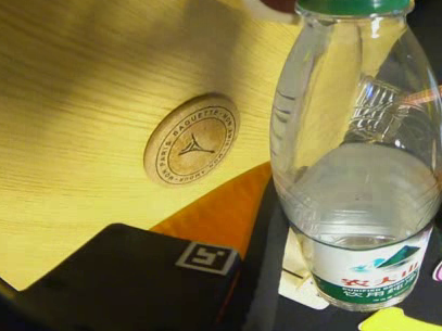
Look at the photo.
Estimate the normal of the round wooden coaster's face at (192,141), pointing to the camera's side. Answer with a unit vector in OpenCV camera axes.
[0.72, 0.52, -0.46]

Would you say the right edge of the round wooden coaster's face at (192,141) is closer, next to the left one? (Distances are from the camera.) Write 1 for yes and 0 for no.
0

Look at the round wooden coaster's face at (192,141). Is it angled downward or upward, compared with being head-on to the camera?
Down

